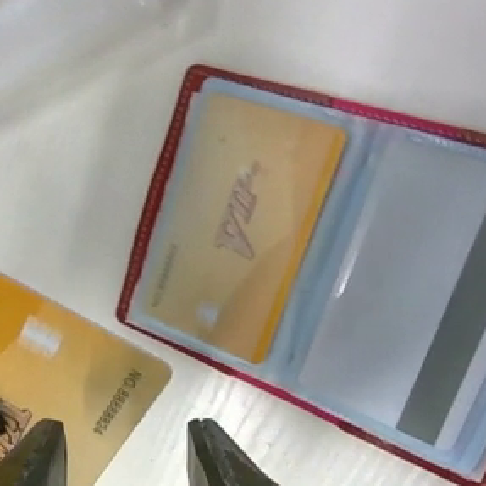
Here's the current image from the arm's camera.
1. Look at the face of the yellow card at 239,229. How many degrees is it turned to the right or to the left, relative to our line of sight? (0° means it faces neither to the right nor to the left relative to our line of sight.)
Left by 23°
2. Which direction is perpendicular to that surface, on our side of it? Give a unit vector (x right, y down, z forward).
x=-0.38, y=-0.02, z=-0.92
